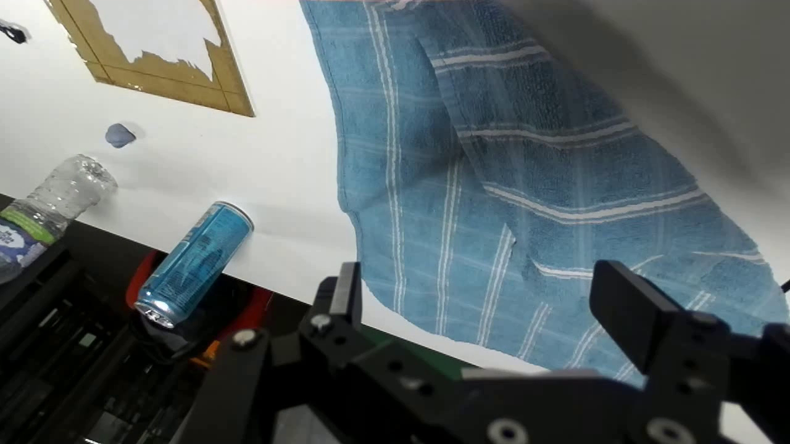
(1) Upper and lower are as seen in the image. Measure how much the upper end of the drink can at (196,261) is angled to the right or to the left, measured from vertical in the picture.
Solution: 38° right
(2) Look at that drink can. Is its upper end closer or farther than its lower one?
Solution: farther
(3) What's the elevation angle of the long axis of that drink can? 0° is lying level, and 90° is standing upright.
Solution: 87°
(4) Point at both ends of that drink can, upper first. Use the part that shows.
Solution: (238,208) and (150,320)
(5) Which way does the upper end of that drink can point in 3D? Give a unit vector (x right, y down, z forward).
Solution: x=0.36, y=-0.75, z=0.56
